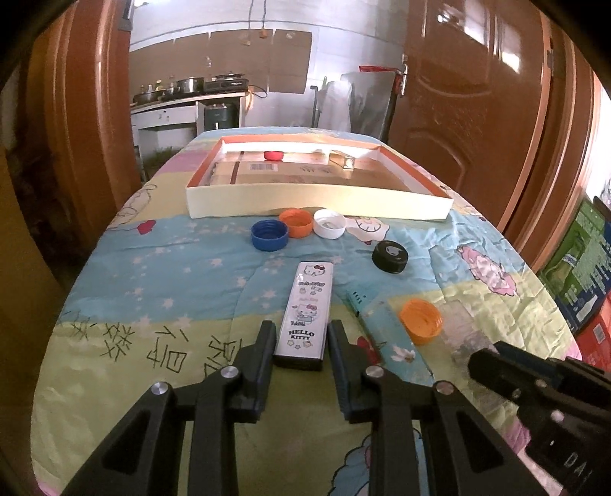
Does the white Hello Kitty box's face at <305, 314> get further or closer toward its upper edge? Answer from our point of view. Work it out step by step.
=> Normal (right, down, forward): x=-0.01, y=-0.80, z=-0.60
Result: further
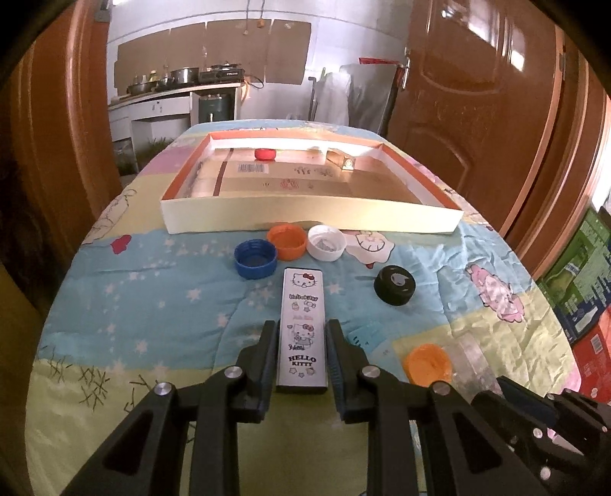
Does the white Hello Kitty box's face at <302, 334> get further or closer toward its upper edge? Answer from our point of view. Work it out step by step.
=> Normal (right, down, forward): x=0.09, y=-0.75, z=-0.66
Result: further
